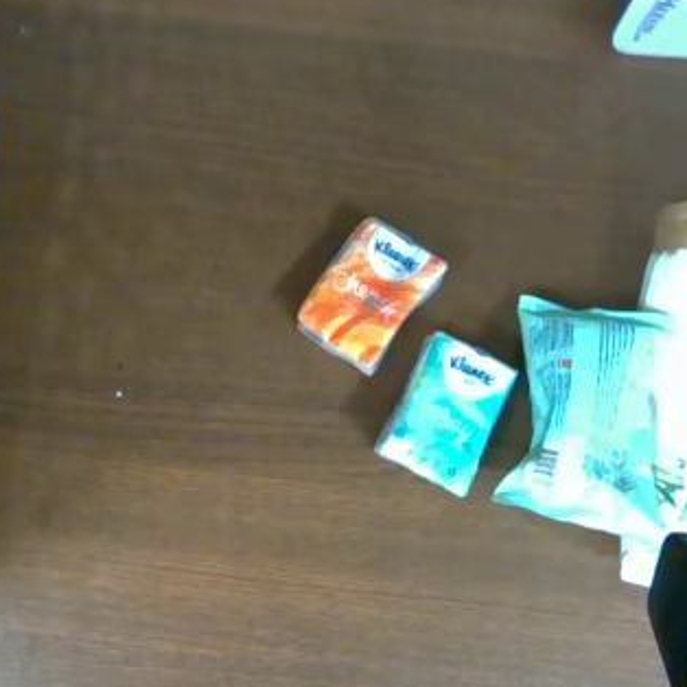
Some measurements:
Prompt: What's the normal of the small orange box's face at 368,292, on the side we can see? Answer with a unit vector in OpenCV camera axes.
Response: [0.00, -0.23, -0.97]

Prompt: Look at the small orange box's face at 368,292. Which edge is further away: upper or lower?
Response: the upper edge

